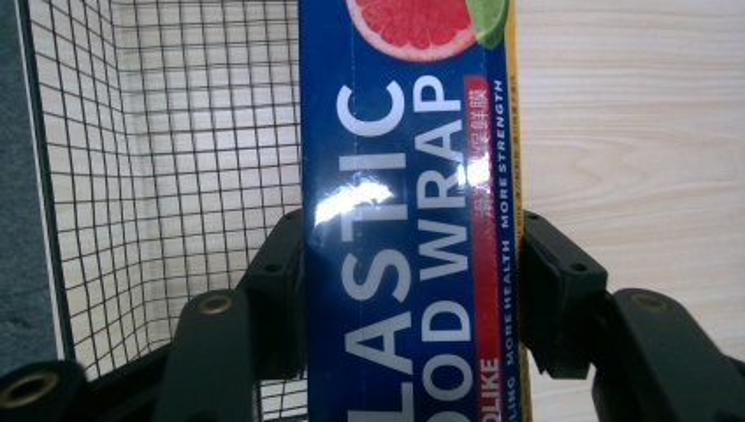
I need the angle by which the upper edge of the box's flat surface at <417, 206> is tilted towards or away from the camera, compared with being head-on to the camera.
4° away
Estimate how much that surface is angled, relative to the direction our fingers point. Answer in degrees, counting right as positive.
0
